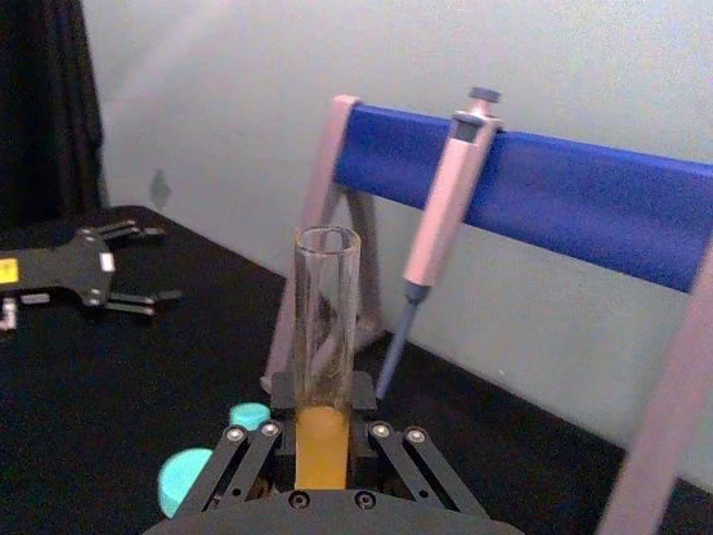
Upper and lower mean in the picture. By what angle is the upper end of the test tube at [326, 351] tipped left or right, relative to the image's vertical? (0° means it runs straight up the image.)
right by 2 degrees
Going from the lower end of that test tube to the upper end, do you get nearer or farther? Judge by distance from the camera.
nearer
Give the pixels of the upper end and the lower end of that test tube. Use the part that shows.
[331, 227] and [321, 490]
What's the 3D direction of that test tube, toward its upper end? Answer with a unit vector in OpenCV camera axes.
x=0.05, y=-0.90, z=-0.44
